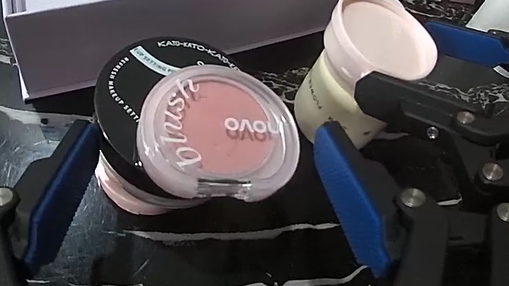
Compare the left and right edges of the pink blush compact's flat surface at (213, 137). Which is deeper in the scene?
right

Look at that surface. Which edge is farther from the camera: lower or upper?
upper

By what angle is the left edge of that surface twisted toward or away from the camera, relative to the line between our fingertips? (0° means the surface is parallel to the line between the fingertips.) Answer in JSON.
{"direction": "toward", "degrees": 16}

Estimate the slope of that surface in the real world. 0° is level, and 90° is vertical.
6 deg

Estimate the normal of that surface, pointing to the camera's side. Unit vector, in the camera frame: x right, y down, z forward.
[0.39, -0.40, -0.83]

